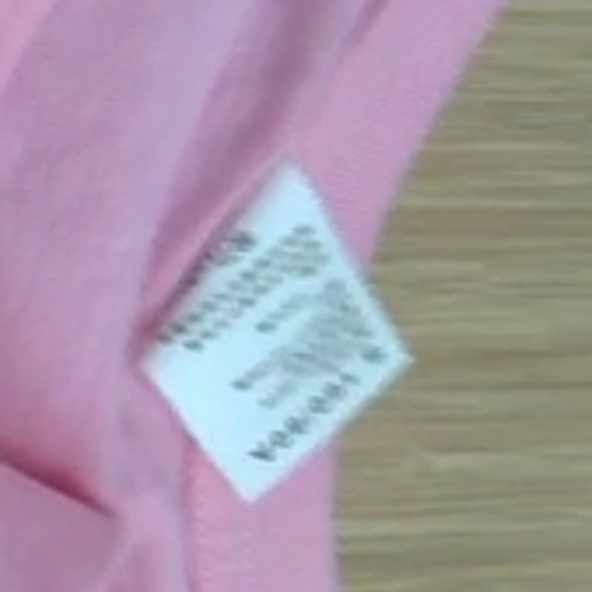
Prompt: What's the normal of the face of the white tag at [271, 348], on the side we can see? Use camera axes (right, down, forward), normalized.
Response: (0.61, 0.31, -0.73)

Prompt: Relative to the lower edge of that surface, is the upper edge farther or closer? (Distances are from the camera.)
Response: closer

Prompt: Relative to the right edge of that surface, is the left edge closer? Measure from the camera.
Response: yes

